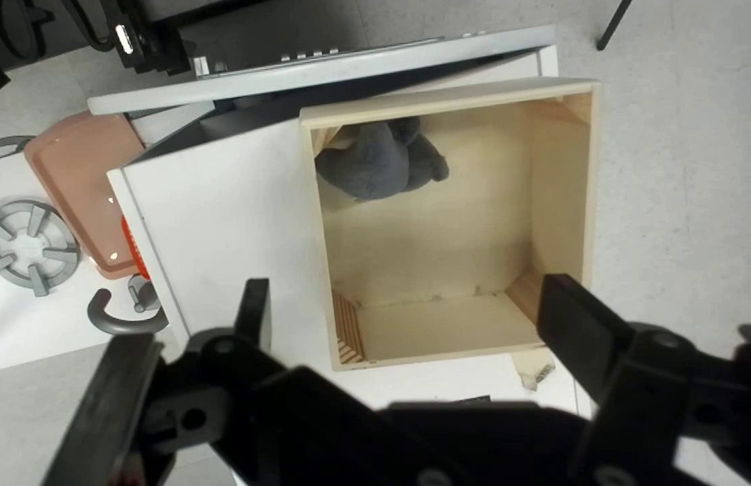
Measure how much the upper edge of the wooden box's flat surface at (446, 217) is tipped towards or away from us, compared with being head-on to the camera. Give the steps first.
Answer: Normal (right, down, forward): (0.09, 0.33, -0.94)
Result: towards us by 17 degrees
